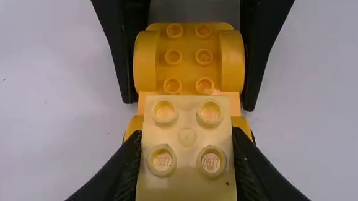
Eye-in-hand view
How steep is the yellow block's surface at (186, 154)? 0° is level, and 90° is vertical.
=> 4°.
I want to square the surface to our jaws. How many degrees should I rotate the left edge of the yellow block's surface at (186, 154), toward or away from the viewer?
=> 0°.
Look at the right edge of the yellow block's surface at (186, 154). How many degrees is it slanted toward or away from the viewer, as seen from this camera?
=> 0°.
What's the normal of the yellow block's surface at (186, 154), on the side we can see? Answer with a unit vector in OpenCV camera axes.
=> x=-0.03, y=-0.32, z=-0.95
